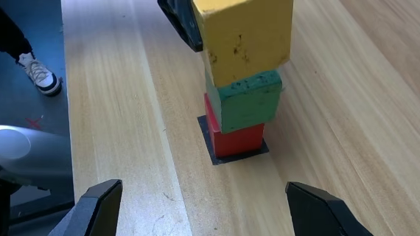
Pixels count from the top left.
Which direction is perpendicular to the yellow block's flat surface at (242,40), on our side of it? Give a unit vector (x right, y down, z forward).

[0.26, 0.67, -0.70]

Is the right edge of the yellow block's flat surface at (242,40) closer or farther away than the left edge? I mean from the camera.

farther away

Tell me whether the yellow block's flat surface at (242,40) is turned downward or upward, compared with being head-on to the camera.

down

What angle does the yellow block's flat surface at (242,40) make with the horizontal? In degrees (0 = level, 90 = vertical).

83 degrees

